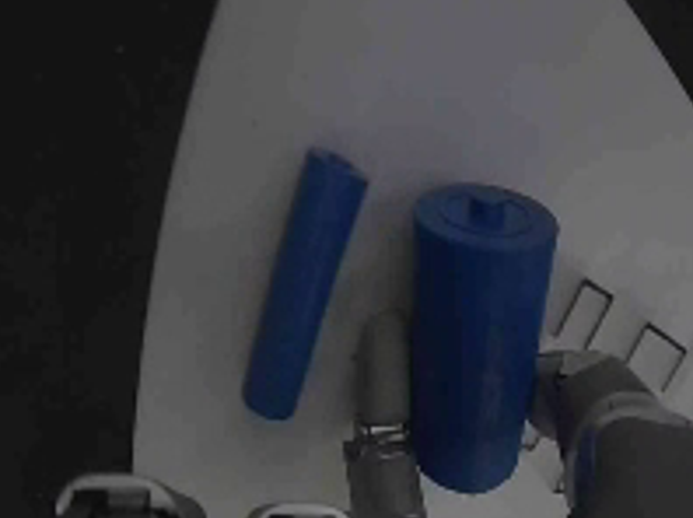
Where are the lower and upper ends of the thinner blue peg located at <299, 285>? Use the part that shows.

<264, 417> and <340, 155>

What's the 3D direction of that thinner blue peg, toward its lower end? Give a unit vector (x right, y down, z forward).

[-0.36, 0.90, 0.24]

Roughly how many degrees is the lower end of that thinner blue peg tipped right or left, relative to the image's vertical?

16 degrees left

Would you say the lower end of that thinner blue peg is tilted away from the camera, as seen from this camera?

yes

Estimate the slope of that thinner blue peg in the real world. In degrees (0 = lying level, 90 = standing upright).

1 degree

